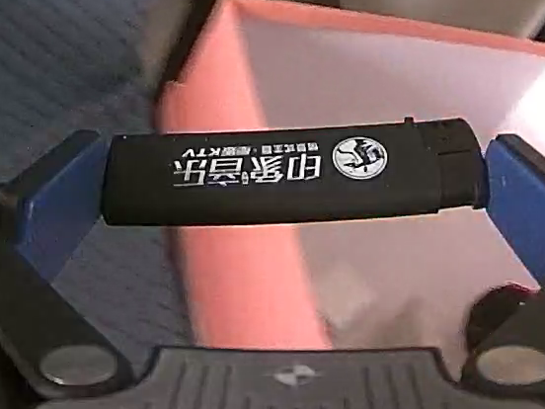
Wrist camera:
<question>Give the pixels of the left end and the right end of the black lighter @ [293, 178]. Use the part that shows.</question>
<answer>[100, 185] and [485, 161]</answer>
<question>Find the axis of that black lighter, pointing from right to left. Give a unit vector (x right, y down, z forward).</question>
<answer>[-1.00, 0.06, 0.00]</answer>
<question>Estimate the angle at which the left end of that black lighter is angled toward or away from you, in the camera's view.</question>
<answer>2 deg toward</answer>
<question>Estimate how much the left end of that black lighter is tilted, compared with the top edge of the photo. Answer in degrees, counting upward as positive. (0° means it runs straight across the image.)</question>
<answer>-4</answer>
